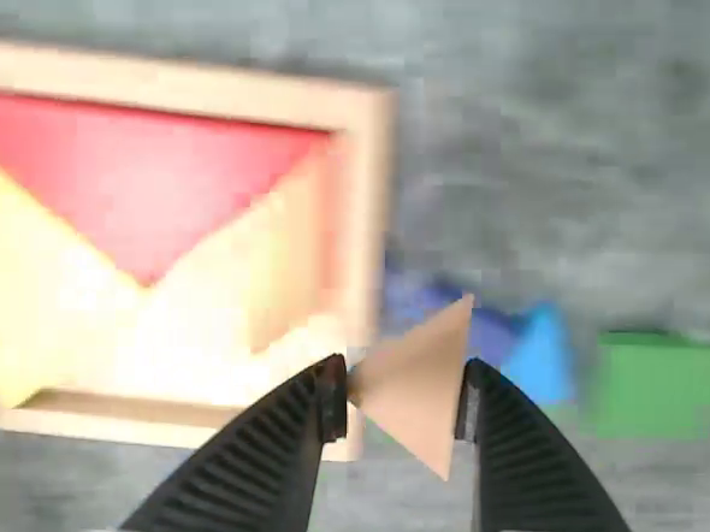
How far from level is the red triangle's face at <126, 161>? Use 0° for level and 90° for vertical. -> 1 degree
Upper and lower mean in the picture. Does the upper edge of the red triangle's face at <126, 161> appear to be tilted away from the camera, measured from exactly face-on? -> no
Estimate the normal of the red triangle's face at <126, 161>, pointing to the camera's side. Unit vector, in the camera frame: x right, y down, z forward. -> [-0.05, 0.46, -0.88]
